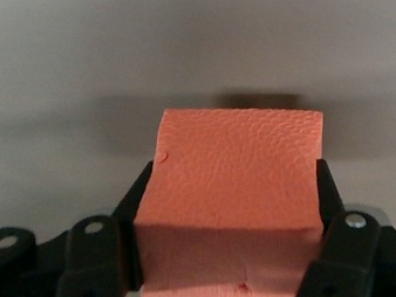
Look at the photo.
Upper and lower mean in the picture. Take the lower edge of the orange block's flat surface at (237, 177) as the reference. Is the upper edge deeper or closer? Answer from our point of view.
Deeper.
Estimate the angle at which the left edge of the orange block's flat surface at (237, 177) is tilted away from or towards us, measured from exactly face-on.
Away by 3 degrees.
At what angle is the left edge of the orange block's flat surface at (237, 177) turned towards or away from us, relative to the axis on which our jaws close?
0 degrees.
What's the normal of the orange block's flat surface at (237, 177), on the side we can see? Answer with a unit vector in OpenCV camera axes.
x=-0.10, y=-0.64, z=-0.76
